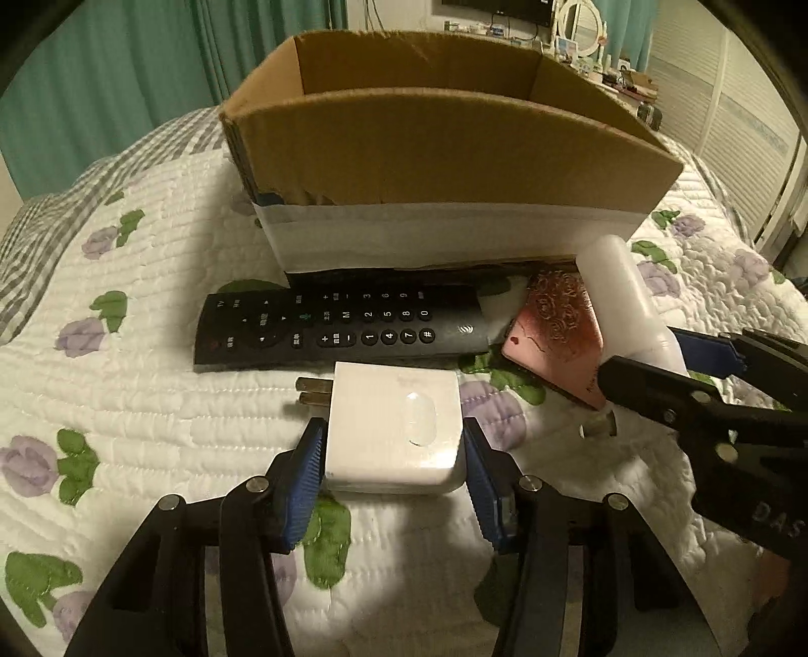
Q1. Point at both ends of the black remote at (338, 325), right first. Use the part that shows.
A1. (487, 319) and (192, 334)

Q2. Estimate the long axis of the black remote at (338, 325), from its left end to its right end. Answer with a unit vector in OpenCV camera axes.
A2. (0.98, -0.04, 0.17)

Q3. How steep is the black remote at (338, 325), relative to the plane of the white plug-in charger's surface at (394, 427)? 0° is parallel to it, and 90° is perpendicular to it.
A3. 2 degrees

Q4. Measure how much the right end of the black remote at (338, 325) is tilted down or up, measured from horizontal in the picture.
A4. Up by 3 degrees

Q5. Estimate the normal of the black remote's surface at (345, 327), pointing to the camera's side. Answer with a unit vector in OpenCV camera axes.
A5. (0.14, -0.45, -0.88)

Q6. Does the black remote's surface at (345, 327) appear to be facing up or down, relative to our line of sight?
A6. Up

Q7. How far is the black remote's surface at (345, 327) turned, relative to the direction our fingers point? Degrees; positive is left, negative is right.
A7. -6

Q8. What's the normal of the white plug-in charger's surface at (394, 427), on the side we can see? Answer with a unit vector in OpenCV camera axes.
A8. (0.15, -0.59, -0.79)

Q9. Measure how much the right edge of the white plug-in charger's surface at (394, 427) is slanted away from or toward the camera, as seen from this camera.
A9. Away by 8 degrees

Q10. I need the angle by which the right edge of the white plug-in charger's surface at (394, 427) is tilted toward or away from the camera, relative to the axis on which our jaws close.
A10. Away by 6 degrees

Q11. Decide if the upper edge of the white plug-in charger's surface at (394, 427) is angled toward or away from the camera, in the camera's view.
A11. Away

